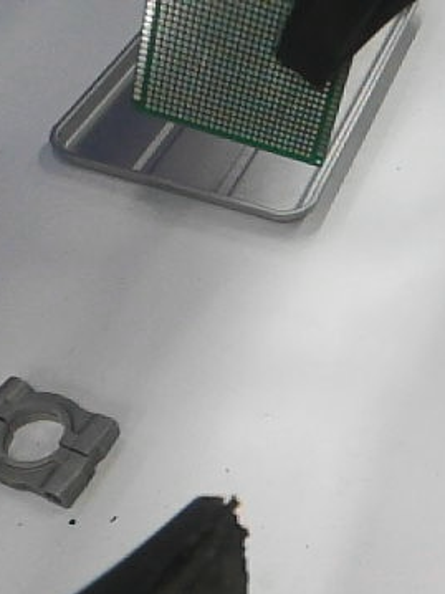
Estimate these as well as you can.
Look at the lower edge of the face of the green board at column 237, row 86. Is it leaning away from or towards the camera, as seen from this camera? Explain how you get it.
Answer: Normal (right, down, forward): x=-0.22, y=0.42, z=-0.88
Result: Away from the camera.
